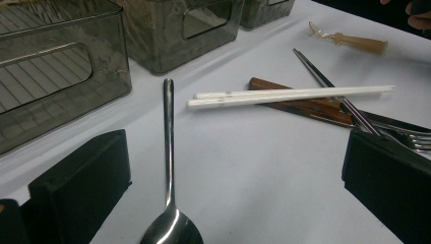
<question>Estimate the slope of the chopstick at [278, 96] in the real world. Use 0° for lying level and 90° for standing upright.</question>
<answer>1°</answer>
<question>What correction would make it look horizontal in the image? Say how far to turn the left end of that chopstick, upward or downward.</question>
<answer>turn it up by 4°</answer>
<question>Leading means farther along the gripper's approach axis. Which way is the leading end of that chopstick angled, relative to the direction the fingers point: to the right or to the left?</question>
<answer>right</answer>
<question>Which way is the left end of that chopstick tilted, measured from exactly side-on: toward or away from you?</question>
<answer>toward</answer>
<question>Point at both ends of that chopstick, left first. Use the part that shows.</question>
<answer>[186, 102] and [393, 88]</answer>
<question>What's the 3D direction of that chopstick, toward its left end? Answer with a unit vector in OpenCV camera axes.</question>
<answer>[-0.96, 0.09, -0.25]</answer>
